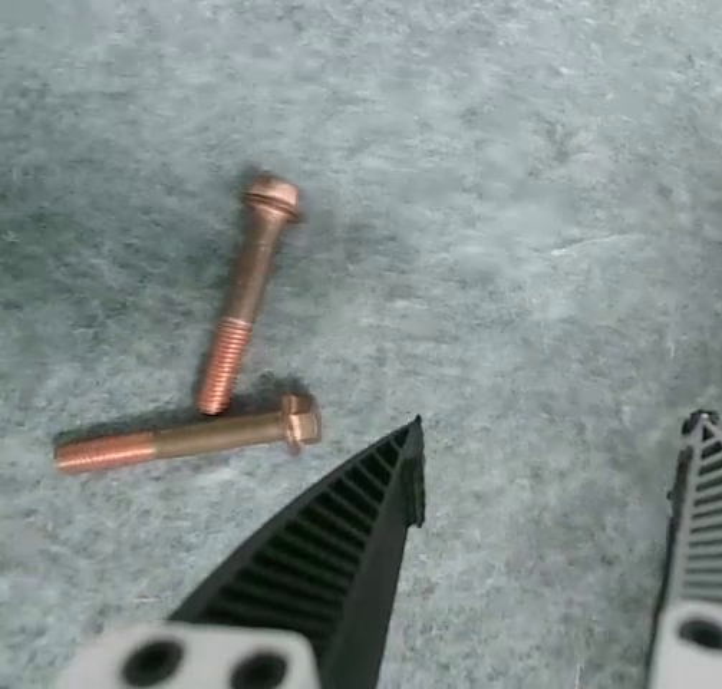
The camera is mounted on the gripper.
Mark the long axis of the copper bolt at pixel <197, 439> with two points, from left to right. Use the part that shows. <55, 462> and <320, 419>
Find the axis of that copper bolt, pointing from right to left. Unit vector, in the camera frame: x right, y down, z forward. [-0.99, 0.15, 0.06]
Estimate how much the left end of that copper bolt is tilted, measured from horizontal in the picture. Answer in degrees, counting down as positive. 9
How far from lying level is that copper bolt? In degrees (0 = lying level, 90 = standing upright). 6 degrees.
